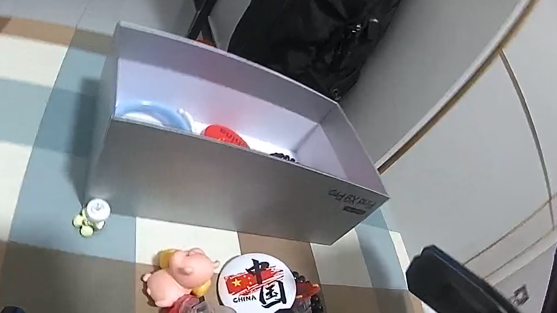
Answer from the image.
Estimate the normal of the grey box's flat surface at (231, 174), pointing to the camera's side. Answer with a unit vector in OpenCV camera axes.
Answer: x=0.28, y=0.72, z=-0.64
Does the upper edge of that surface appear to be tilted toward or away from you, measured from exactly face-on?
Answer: Toward.
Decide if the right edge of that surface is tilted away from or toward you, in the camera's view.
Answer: Away.
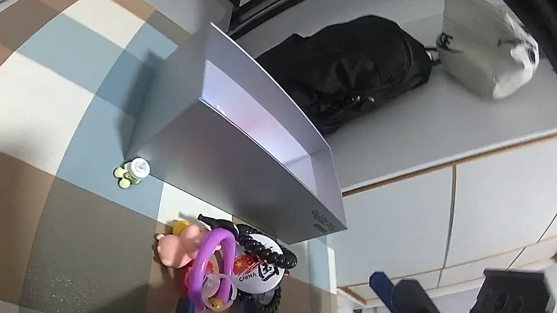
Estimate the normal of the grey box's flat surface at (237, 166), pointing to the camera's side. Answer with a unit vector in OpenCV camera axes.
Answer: x=0.09, y=0.77, z=-0.63
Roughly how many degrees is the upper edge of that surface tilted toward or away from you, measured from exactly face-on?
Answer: Toward by 53 deg.
